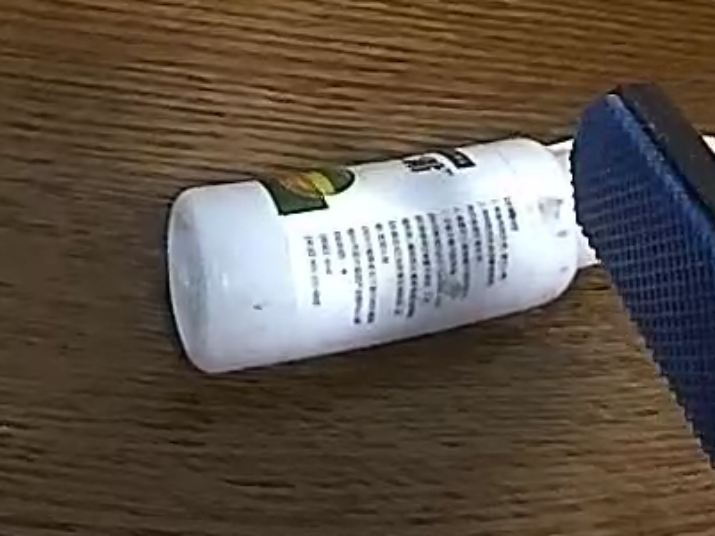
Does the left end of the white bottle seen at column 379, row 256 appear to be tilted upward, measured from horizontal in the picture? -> no
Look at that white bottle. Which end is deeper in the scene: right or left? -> the right end
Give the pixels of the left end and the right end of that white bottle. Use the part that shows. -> column 170, row 293 and column 585, row 205
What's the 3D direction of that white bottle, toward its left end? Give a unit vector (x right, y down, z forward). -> (-0.92, 0.18, -0.36)
